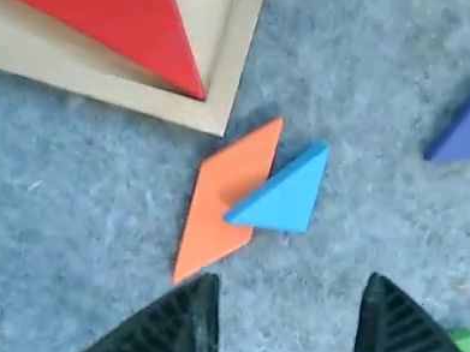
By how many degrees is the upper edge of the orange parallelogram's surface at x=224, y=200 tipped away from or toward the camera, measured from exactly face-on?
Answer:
toward by 12 degrees
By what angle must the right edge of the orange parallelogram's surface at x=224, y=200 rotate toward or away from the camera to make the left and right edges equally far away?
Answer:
turn it away from the camera by 3 degrees
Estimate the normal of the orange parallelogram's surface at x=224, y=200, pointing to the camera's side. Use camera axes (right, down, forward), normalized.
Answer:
[-0.03, 0.16, -0.99]
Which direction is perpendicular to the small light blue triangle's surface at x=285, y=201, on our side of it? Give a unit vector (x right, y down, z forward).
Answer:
[0.50, 0.21, -0.84]
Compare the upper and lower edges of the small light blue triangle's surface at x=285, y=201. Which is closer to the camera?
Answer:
upper
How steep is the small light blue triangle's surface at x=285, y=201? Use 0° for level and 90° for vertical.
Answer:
30 degrees
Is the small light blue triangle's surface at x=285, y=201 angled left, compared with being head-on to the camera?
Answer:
no
